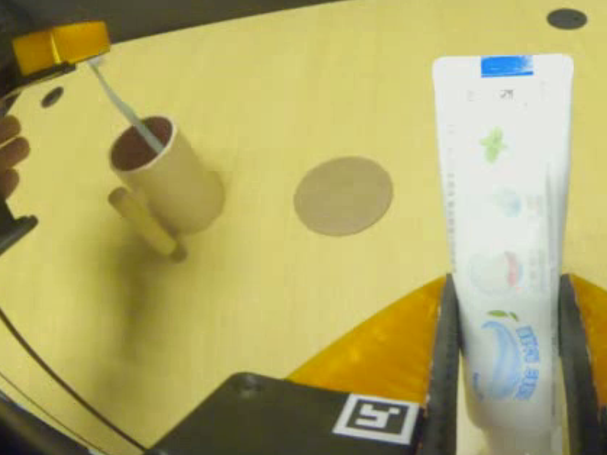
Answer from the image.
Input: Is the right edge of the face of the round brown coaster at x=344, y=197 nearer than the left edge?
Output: yep
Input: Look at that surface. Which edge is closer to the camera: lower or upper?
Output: the lower edge
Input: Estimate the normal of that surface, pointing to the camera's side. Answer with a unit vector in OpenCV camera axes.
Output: (-0.36, -0.51, -0.78)
